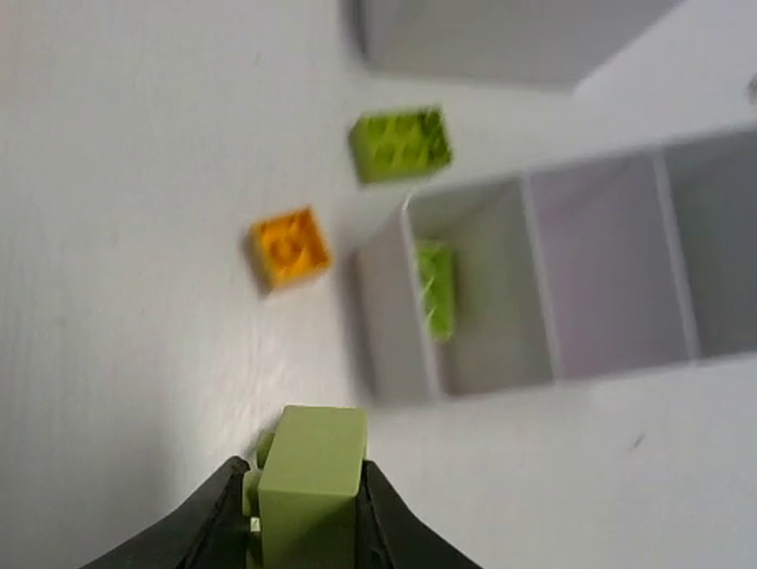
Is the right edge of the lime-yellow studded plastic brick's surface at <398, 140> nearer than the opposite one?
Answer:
Nope.
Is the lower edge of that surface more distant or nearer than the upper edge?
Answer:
Nearer.
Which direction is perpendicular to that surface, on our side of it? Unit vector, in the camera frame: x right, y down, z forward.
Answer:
[0.34, -0.26, -0.90]
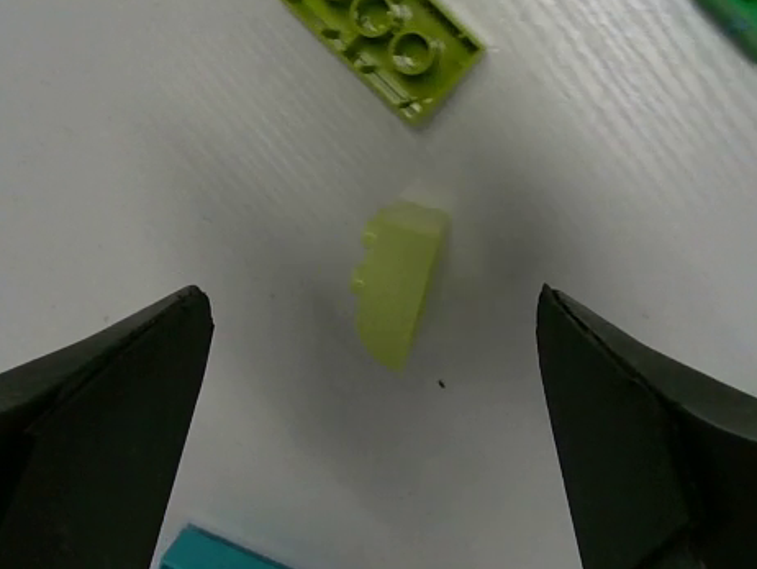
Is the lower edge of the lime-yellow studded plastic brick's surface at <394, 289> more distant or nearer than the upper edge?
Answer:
More distant.
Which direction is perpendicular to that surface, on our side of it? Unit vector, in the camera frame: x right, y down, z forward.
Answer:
[-0.22, 0.30, -0.93]
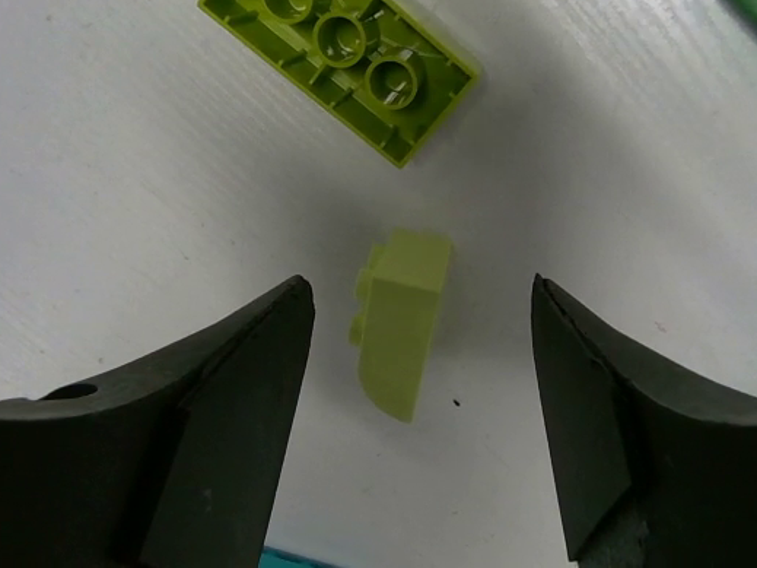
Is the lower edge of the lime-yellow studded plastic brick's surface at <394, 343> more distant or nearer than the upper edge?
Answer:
More distant.
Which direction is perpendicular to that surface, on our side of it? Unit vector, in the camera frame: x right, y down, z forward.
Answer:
[-0.20, 0.48, -0.86]
